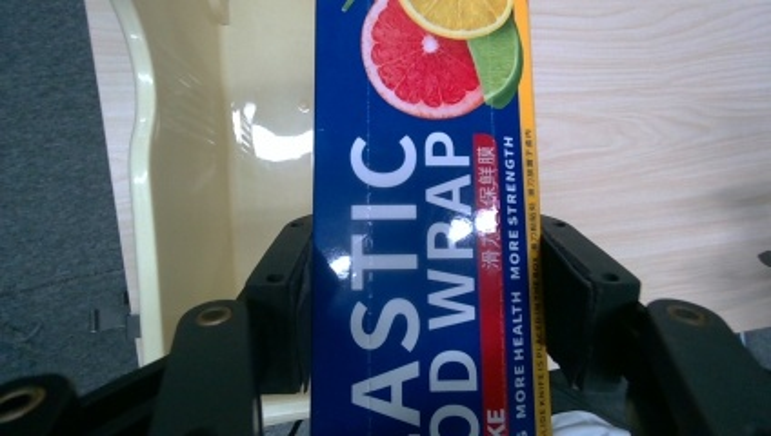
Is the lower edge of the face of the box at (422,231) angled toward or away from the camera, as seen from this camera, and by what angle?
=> Toward by 5 deg
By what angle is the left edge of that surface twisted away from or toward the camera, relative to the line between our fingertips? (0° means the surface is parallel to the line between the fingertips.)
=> Toward by 2 deg
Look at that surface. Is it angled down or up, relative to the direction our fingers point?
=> Up
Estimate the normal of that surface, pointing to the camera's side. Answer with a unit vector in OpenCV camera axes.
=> [0.03, -0.12, -0.99]
